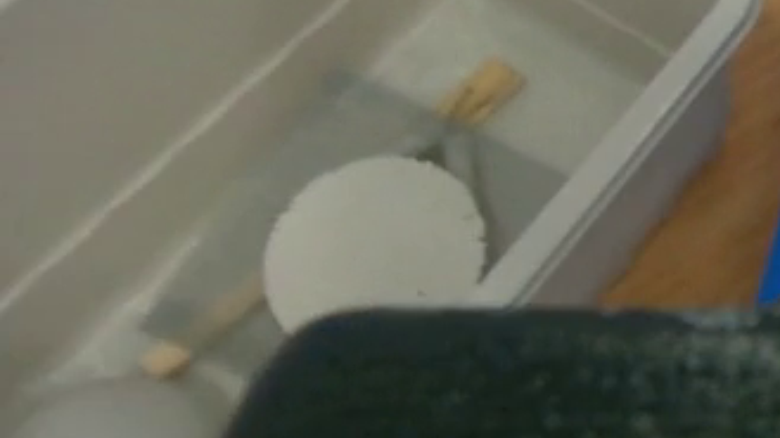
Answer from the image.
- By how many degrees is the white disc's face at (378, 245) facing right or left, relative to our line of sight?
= 20 degrees left
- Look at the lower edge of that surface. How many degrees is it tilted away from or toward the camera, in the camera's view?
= 5 degrees toward
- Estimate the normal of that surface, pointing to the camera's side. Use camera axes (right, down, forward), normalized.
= [-0.33, -0.10, -0.94]
